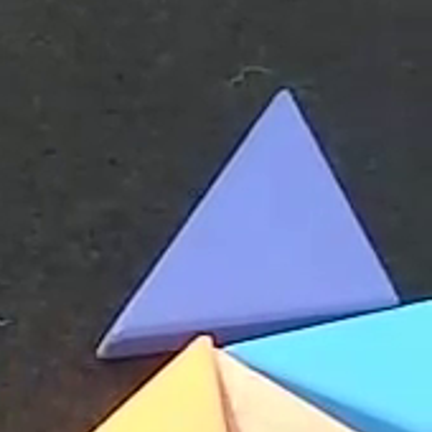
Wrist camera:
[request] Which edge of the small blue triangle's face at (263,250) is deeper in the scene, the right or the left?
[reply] the right edge
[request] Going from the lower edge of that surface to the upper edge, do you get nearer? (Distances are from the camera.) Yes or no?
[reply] no
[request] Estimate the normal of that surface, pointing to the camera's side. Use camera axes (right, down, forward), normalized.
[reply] [0.25, -0.58, -0.77]
